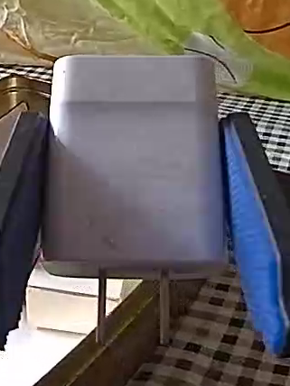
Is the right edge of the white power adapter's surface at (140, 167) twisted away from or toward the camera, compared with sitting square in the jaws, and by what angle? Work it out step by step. Normal (right, down, forward): (-0.01, -0.23, -0.97)
Line between the fingertips: (1.00, 0.00, 0.03)
Result: toward by 2°
